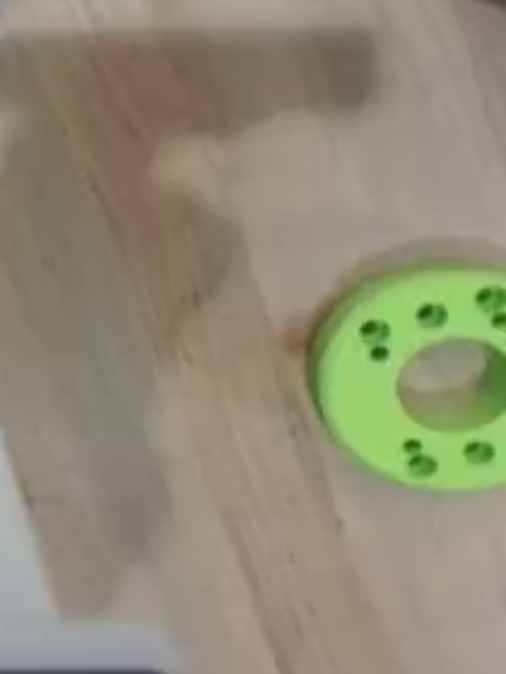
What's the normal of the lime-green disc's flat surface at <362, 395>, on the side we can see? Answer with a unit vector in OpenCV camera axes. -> (0.19, 0.26, -0.95)
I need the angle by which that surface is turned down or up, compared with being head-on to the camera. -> 19 degrees down
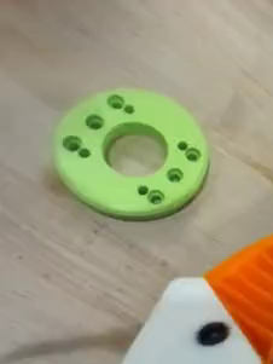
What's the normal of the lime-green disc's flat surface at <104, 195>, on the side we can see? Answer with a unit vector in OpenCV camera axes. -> (-0.04, -0.27, -0.96)
